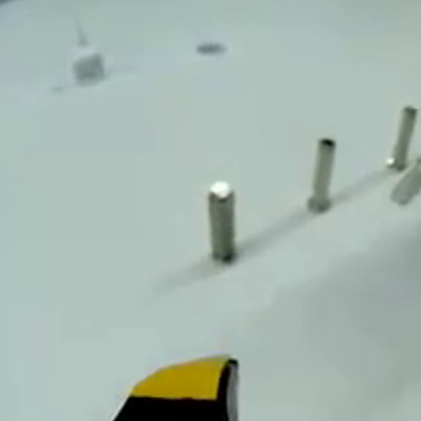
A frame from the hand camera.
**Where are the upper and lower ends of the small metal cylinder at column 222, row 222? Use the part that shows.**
column 220, row 182 and column 224, row 262

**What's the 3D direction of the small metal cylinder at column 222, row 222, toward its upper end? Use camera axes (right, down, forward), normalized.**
x=-0.04, y=-0.73, z=-0.68

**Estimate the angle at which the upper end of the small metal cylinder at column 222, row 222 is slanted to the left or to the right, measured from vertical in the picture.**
3 degrees left

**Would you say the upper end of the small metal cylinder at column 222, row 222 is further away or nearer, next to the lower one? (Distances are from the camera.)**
Nearer

